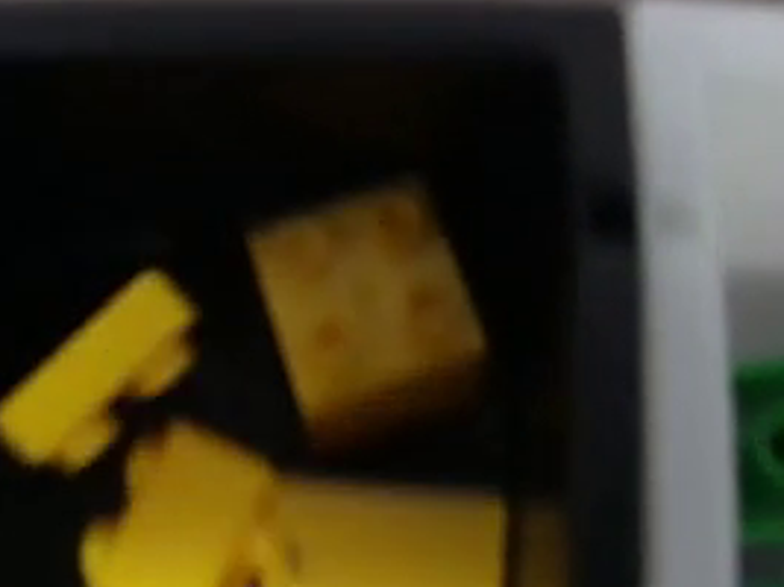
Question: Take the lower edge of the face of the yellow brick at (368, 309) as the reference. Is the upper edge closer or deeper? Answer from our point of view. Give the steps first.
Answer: Normal (right, down, forward): (-0.04, -0.24, -0.97)
Result: deeper

